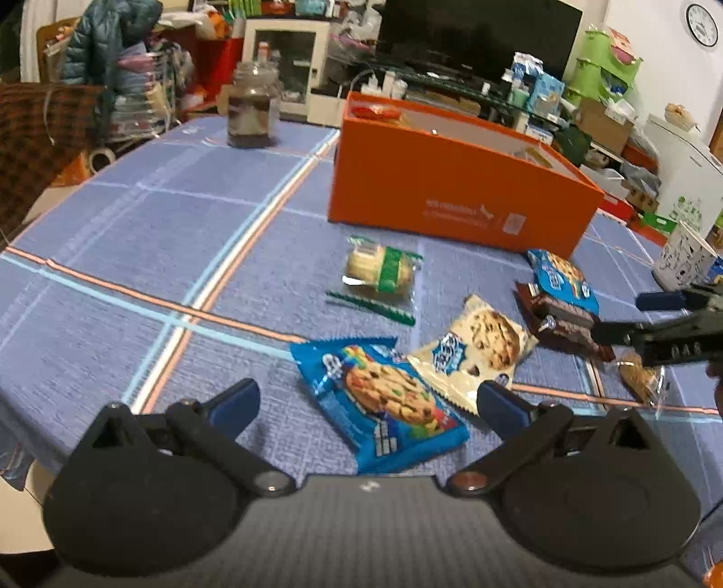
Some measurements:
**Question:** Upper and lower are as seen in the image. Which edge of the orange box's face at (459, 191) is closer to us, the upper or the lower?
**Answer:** the upper edge

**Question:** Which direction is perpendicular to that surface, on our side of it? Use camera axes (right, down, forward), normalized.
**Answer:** (0.01, 0.68, -0.73)

